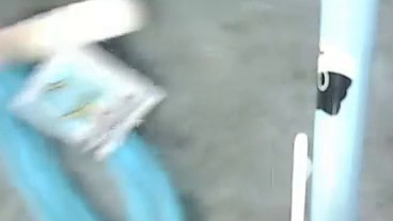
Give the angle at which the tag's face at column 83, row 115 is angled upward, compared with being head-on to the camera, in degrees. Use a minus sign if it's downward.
-30
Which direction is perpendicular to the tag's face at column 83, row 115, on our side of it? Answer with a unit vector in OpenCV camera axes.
(0.05, 0.48, -0.88)
